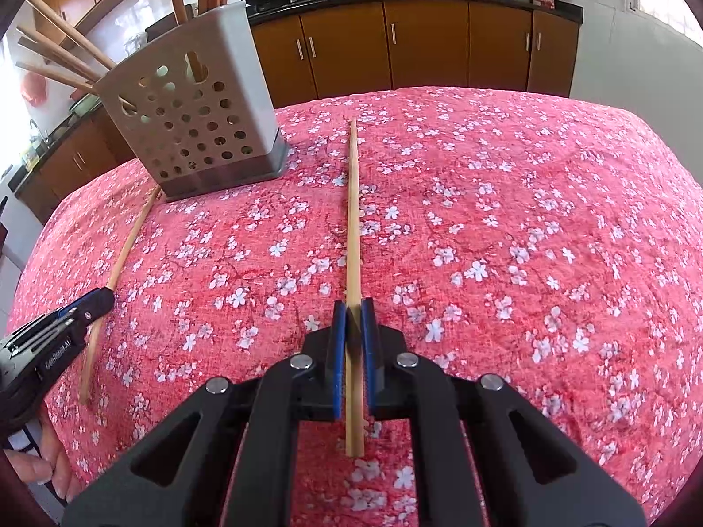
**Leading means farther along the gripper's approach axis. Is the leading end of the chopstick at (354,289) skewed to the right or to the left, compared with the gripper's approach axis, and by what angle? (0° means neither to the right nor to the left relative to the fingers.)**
0 degrees

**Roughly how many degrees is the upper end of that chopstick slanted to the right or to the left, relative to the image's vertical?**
0 degrees

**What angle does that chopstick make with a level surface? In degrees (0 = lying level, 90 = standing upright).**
1 degree

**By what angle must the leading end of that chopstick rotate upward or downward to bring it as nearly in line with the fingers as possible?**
Turn it downward by 35 degrees

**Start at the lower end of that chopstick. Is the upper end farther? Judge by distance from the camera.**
Yes

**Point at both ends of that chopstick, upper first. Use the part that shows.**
(353,119) and (354,457)

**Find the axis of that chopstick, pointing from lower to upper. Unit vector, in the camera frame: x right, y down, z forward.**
[0.00, -0.82, 0.58]

